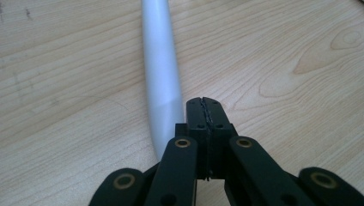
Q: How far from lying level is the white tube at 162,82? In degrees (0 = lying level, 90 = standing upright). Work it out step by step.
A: Ends: upper 156,0; lower 167,158
Axis, lower to upper (right, down, forward): [-0.10, -0.95, 0.31]
Up: [0.08, -0.41, -0.91]
Result: 6 deg
